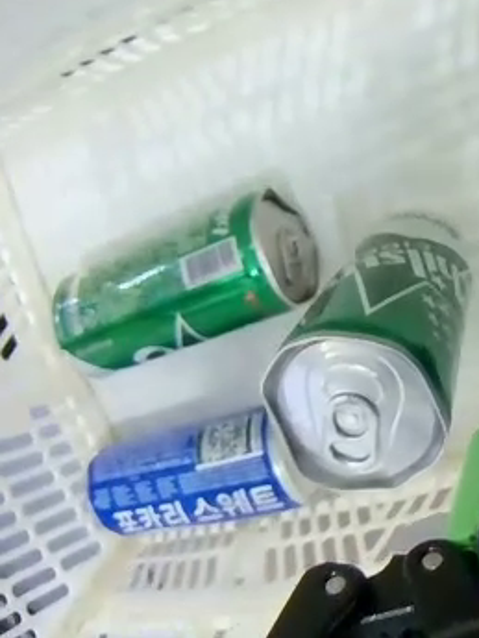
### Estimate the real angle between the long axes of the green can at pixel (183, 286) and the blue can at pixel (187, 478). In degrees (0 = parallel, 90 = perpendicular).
2°

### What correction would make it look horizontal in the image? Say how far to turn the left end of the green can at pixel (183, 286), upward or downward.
Turn it upward by 22°

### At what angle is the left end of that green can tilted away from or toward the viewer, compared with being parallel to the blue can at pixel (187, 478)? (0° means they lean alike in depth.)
0°

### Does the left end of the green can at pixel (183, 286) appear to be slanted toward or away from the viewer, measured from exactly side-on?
Away from the viewer

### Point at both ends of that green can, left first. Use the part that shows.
(58, 340) and (311, 235)

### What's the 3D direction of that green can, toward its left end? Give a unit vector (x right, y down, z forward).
x=-0.81, y=0.29, z=0.50

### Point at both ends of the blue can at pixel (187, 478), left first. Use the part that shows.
(89, 497) and (287, 457)

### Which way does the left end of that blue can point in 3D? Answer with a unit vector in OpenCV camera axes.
x=-0.82, y=0.25, z=0.51

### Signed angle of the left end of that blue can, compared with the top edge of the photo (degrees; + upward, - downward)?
-11

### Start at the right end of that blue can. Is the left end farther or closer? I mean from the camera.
Farther

